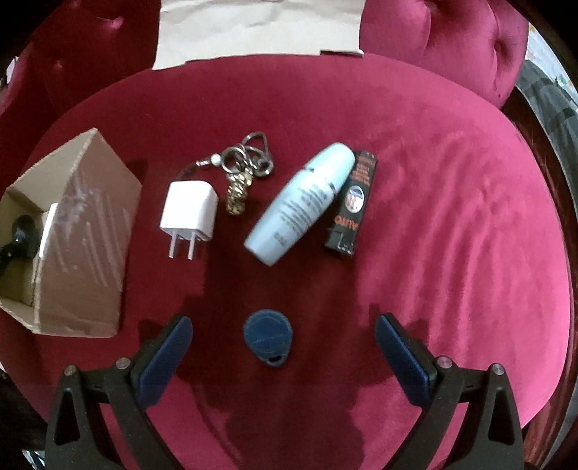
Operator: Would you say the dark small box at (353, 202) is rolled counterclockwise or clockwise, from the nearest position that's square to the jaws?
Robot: clockwise
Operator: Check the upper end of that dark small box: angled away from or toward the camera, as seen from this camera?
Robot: away
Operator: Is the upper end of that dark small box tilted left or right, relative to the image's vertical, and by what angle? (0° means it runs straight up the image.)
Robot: right by 18 degrees
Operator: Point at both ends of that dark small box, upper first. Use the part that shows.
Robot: (368, 152) and (336, 251)
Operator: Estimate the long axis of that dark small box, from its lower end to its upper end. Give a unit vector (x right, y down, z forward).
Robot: (0.39, -0.88, 0.28)
